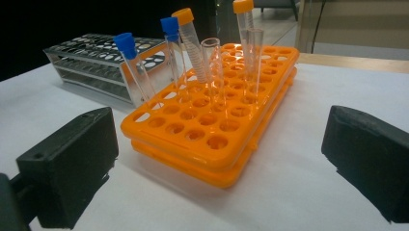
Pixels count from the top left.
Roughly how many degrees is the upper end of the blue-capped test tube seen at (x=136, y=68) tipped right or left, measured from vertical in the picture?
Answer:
left by 25°
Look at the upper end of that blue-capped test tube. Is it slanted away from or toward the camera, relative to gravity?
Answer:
toward
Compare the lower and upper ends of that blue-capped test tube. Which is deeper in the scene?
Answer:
lower
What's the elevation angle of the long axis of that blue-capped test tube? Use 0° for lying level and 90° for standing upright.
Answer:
80°
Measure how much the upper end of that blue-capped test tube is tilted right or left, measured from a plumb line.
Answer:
left by 6°
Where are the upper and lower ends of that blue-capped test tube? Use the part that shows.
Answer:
(x=120, y=34) and (x=151, y=99)
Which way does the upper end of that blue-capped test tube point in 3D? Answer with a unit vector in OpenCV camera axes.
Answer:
(-0.17, -0.67, -0.72)
